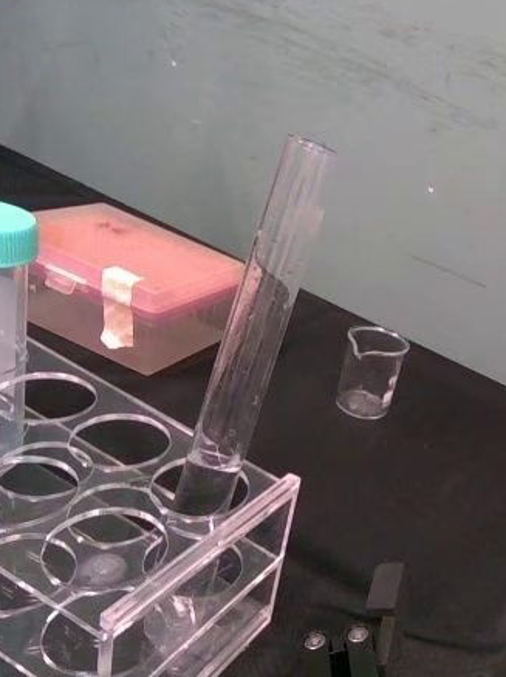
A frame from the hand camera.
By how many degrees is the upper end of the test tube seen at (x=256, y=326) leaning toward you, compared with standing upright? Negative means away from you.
-14

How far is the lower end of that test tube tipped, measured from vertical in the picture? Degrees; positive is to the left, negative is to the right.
18

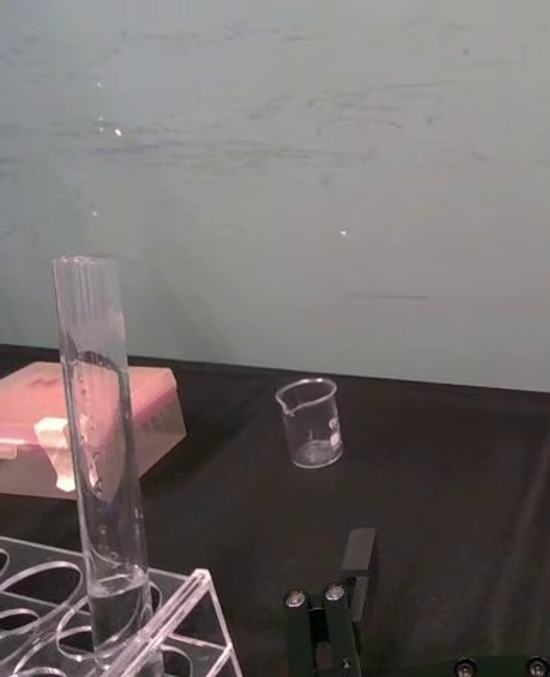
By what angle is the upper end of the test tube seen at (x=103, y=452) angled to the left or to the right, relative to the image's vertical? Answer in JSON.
{"direction": "left", "degrees": 6}

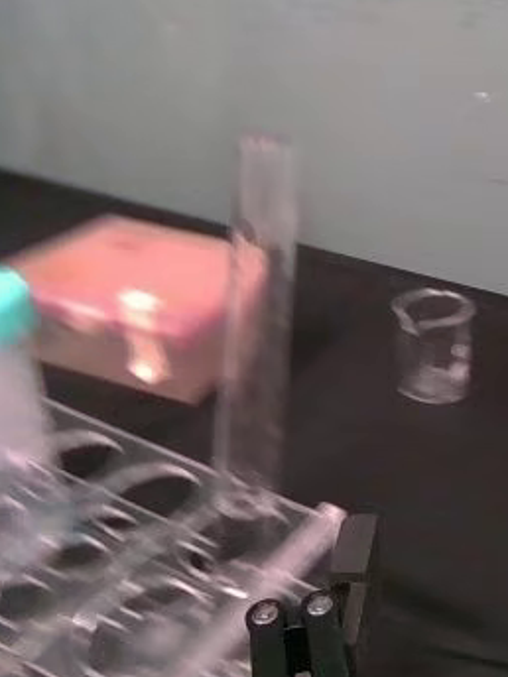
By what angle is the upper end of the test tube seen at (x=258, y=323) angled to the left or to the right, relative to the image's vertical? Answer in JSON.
{"direction": "right", "degrees": 4}

